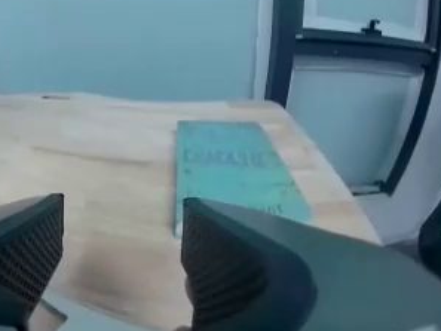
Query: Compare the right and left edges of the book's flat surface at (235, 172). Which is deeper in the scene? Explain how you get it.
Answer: Normal (right, down, forward): [0.13, -0.78, -0.61]
Result: The right edge.
